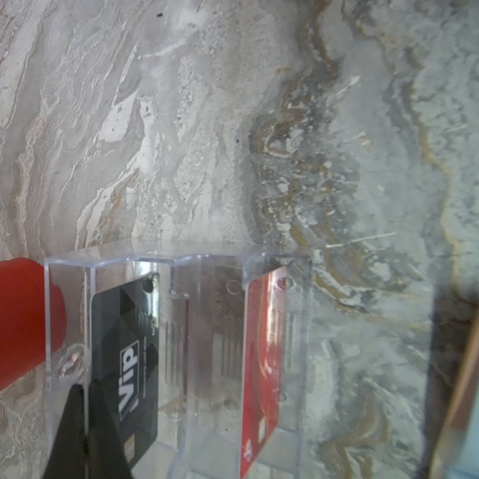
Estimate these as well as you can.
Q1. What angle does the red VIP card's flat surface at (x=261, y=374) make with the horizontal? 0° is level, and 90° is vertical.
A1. 72°

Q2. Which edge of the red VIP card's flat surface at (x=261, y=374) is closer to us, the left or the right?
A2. left

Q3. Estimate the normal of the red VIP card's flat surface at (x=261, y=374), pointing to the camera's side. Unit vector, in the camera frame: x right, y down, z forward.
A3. (0.94, 0.06, -0.34)

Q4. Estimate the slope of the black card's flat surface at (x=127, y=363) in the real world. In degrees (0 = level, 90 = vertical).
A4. 78°

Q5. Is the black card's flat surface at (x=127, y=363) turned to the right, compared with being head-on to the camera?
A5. yes

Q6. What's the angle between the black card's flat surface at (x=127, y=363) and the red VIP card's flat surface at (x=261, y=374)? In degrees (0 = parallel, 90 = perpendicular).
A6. 6°

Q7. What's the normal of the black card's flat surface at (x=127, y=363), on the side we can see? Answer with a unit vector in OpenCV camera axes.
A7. (0.97, 0.06, -0.24)

